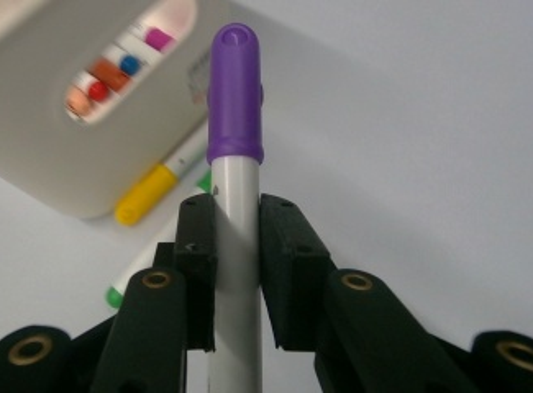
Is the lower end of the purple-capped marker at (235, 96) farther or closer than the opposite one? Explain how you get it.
Ends: lower (236, 162); upper (233, 23)
Axis, upper to lower (right, down, forward): [0.03, 0.99, -0.16]
Result: Closer
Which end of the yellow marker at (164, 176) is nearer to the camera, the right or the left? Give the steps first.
Ends: right (209, 132); left (118, 221)
Axis, left to right (right, down, forward): [0.63, -0.70, 0.34]
Result: Left
